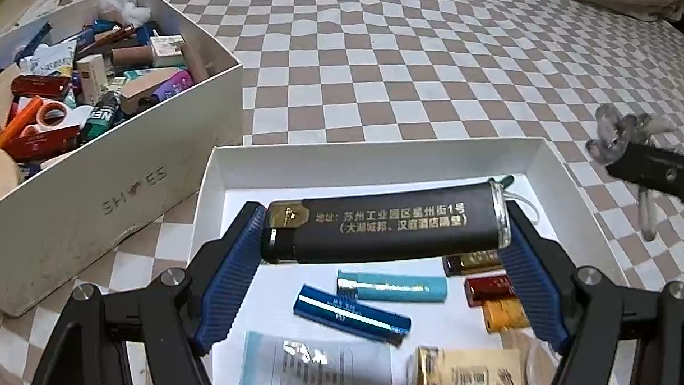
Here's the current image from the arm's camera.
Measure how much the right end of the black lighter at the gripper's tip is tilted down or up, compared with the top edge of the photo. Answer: Up by 5 degrees
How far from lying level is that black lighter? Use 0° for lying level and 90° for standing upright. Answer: 15 degrees
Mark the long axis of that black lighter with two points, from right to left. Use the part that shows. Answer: (x=508, y=211) and (x=260, y=234)
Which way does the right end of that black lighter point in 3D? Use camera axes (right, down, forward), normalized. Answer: (0.98, -0.08, -0.19)
